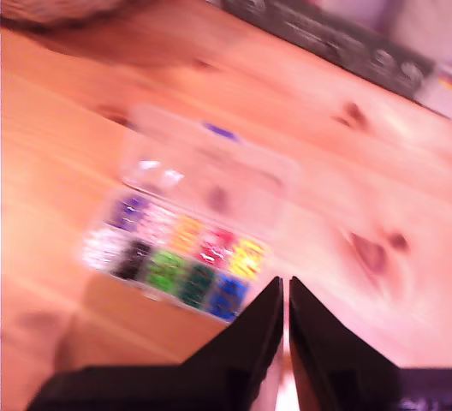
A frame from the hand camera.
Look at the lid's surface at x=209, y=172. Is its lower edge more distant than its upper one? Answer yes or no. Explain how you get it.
Normal (right, down, forward): (-0.05, -0.38, -0.92)
Result: No.
